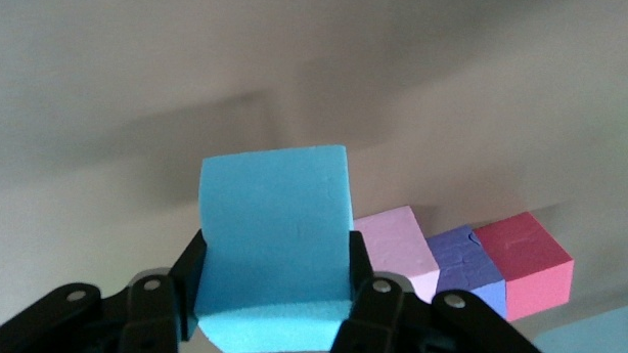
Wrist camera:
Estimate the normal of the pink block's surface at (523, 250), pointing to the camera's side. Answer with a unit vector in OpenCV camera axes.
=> x=-0.24, y=-0.75, z=-0.62
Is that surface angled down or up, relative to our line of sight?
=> Up
